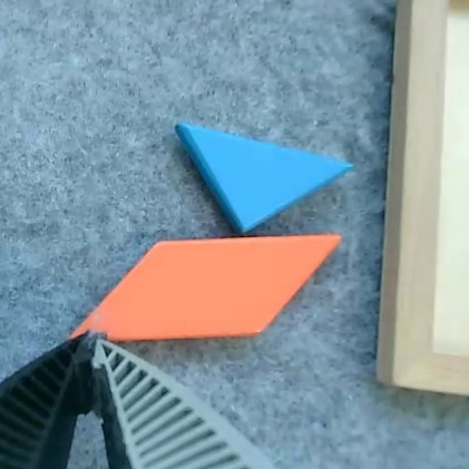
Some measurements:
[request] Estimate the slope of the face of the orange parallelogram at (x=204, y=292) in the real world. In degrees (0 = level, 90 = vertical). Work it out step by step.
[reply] Normal (right, down, forward): (0.22, -0.16, -0.96)
Up: (0.23, -0.16, -0.96)
Result: 1 deg.
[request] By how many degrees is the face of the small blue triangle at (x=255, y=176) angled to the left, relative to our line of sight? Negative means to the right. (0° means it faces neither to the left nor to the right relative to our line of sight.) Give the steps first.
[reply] Normal (right, down, forward): (0.21, -0.11, -0.97)
Result: -15
